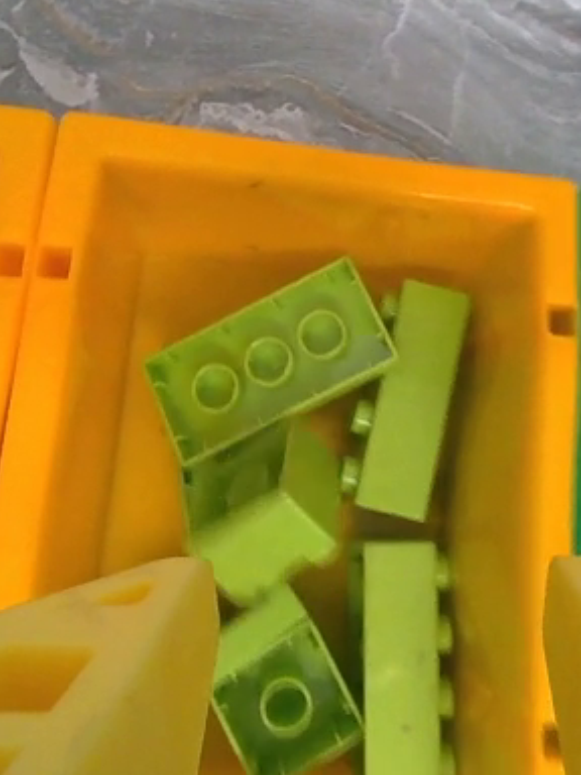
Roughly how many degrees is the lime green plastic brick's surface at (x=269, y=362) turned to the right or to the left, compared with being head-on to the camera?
10 deg left
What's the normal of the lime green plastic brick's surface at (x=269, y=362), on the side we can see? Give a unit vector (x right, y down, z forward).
x=-0.14, y=0.00, z=-0.99
